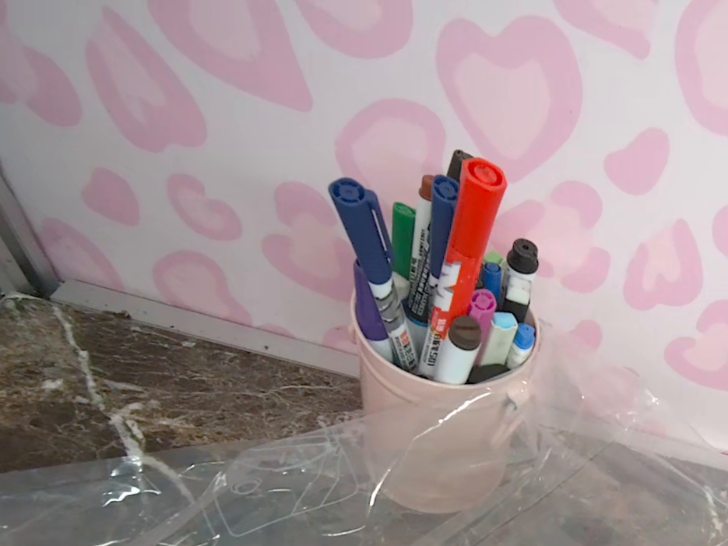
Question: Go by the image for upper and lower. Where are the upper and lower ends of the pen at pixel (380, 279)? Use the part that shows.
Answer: (348, 177) and (408, 369)

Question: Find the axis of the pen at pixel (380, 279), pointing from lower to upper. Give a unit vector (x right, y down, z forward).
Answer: x=-0.19, y=-0.66, z=-0.72

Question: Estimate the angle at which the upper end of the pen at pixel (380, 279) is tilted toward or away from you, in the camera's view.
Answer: toward by 48 deg

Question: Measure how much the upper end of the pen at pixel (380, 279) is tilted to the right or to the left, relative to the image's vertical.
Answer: left by 17 deg

